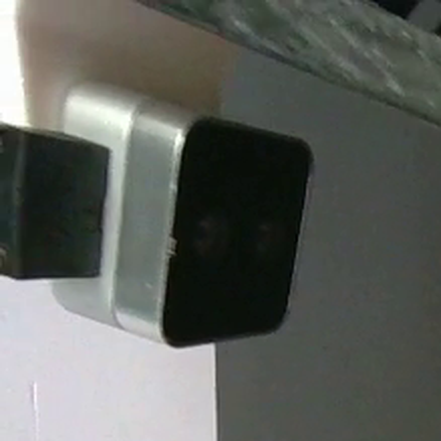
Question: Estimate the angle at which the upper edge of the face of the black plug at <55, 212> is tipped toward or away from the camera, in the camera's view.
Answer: toward the camera by 11 degrees

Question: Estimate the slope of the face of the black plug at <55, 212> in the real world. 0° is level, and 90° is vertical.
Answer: 85 degrees

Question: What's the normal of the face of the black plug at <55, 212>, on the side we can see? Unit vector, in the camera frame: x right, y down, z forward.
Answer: [0.18, 0.19, -0.97]

